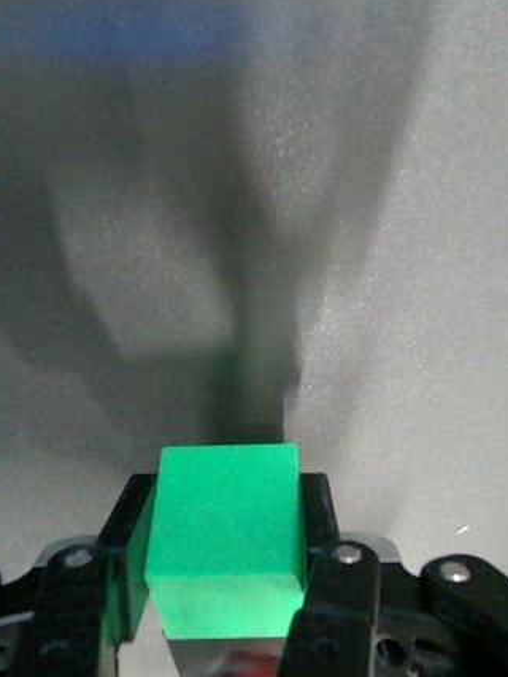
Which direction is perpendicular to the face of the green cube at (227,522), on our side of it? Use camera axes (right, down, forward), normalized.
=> x=-0.03, y=-0.69, z=-0.72
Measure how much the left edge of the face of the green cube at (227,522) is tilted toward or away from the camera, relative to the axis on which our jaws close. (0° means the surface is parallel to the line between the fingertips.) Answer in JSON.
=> {"direction": "none", "degrees": 0}
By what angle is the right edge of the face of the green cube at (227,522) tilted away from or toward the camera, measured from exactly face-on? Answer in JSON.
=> {"direction": "toward", "degrees": 4}
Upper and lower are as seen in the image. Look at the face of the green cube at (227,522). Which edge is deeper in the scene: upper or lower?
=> upper
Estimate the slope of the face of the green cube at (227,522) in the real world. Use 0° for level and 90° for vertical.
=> 86 degrees
